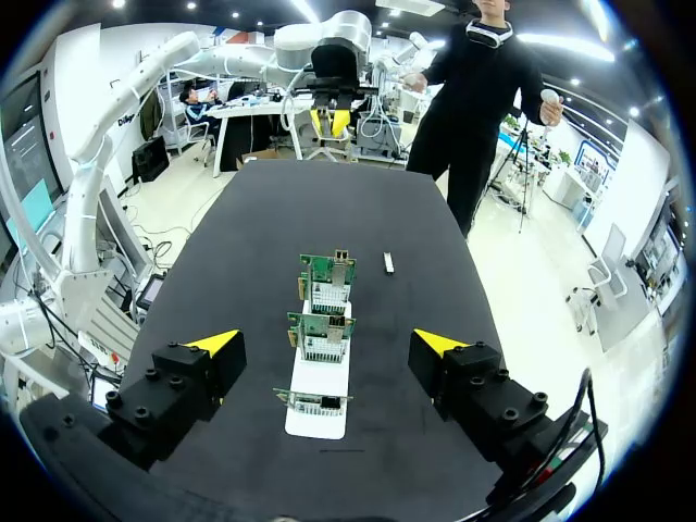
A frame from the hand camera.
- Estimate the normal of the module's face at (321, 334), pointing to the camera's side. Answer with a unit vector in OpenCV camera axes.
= [-0.13, 0.69, -0.72]
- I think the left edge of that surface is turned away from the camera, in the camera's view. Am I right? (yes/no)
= Yes
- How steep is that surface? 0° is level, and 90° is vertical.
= 86°
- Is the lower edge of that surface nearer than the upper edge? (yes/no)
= No
